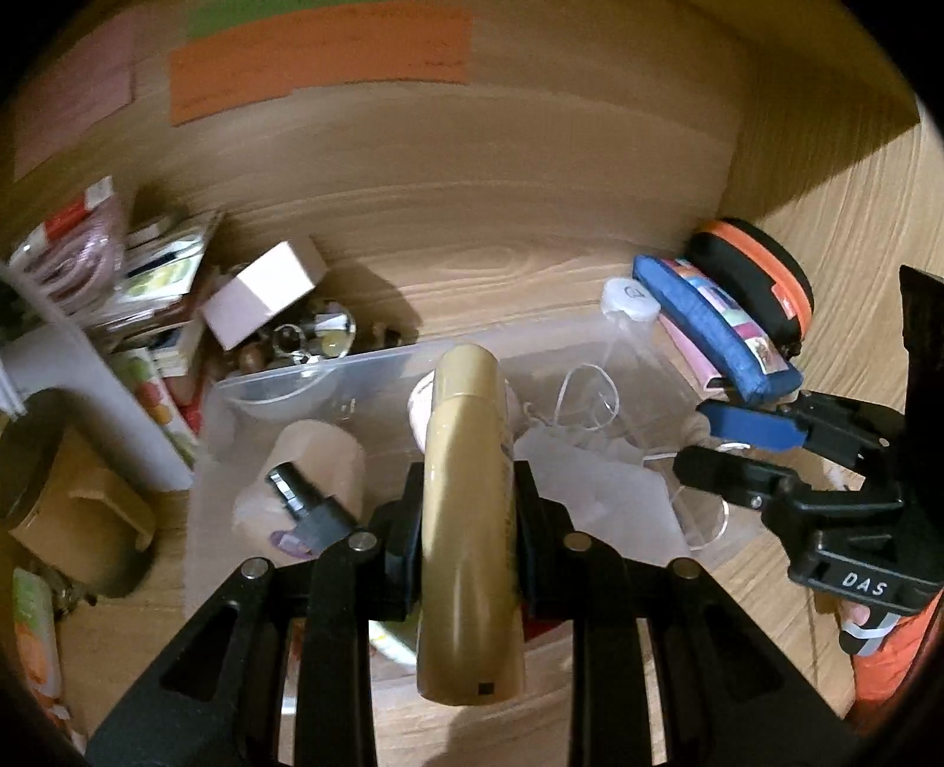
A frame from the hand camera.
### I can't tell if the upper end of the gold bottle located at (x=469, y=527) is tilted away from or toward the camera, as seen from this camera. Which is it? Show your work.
Ends: upper (x=467, y=344); lower (x=473, y=706)
Axis, lower to upper (right, down, forward): x=-0.02, y=-0.76, z=0.65
Result: Away.

